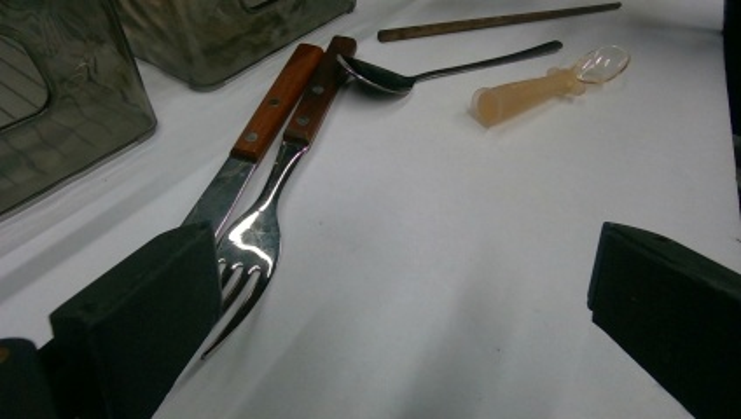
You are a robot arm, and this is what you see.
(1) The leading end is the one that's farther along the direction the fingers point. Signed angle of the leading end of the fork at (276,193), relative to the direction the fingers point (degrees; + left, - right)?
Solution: -13
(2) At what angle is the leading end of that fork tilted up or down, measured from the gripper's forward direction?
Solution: Up by 37°.
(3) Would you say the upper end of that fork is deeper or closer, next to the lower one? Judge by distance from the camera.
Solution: Deeper.
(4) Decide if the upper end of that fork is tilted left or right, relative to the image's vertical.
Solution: Right.
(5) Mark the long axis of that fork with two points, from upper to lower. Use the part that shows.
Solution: (342,34) and (207,360)
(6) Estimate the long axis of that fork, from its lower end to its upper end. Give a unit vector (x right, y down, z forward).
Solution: [0.18, -0.80, 0.57]
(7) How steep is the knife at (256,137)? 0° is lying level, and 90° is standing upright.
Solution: 4°.
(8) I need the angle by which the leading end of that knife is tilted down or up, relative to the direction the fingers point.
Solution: Up by 37°.
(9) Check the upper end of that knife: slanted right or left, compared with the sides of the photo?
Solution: Right.
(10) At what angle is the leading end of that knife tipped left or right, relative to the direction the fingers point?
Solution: Right by 18°.
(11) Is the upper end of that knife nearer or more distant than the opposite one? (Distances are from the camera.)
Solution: More distant.
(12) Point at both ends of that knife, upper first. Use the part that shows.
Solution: (315,43) and (199,231)
